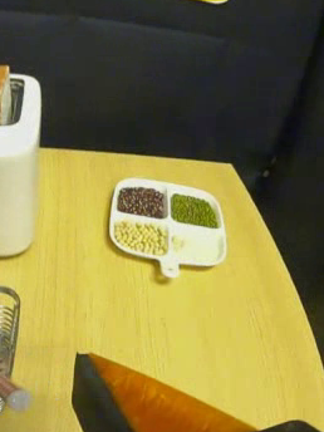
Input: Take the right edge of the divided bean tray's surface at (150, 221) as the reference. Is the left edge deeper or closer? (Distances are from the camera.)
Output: Closer.
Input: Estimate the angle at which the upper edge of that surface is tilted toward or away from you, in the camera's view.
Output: Away from me by 46°.
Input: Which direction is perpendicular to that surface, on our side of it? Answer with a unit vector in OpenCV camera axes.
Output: [0.23, -0.71, -0.66]
